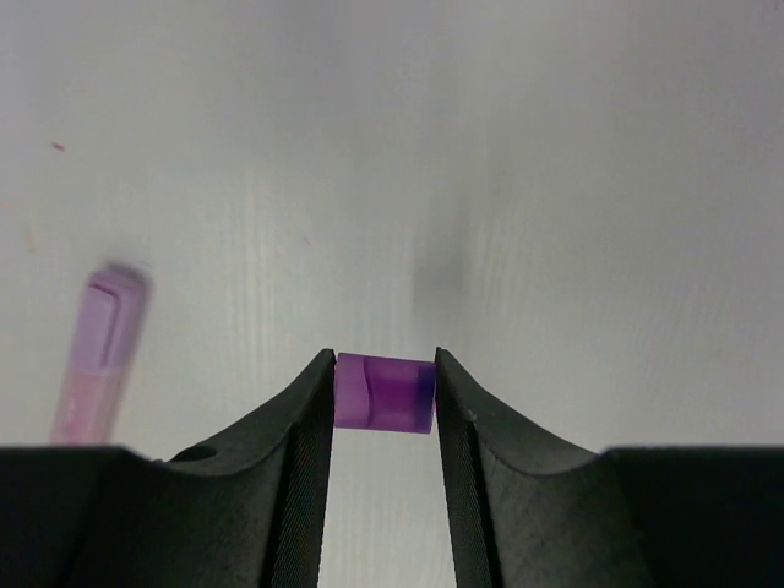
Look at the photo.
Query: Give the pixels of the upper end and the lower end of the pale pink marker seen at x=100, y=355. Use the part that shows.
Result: x=123, y=272 and x=76, y=445
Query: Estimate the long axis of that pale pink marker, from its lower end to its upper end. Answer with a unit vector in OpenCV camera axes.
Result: (0.41, -0.86, -0.29)
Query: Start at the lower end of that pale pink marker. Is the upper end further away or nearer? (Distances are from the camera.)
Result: Nearer
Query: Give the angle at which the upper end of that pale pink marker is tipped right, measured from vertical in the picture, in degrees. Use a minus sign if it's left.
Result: 15
